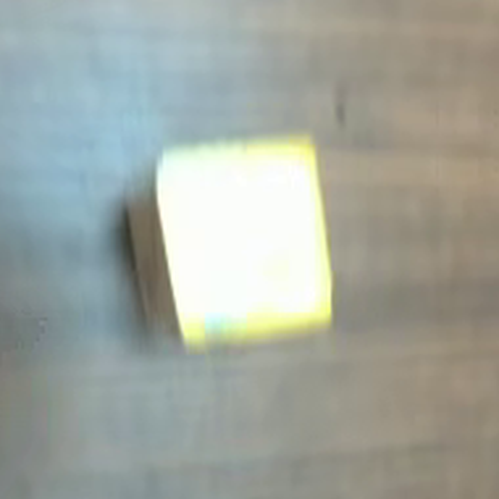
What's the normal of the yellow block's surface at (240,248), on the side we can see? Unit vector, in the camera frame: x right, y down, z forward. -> (0.29, -0.05, -0.96)
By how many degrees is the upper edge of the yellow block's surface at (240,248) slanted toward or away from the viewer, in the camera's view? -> 3 degrees away from the viewer
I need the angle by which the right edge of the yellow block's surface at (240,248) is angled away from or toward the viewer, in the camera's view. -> 16 degrees away from the viewer
